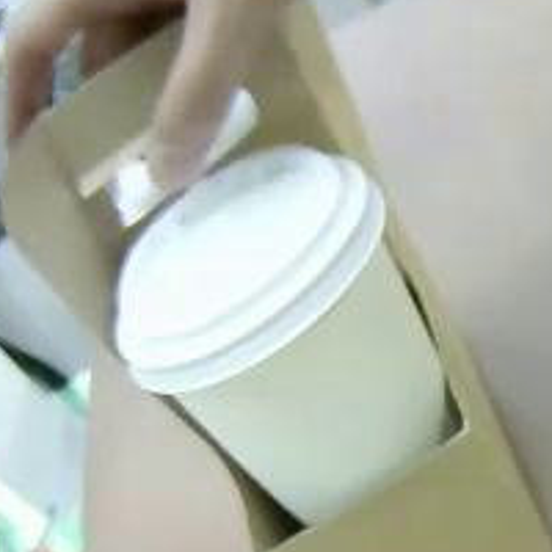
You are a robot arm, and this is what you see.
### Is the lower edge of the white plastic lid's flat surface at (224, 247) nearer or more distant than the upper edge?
Nearer

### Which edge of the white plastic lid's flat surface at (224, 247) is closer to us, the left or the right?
Right

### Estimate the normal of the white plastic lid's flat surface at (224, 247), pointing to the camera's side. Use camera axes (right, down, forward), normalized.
x=-0.47, y=-0.67, z=-0.57

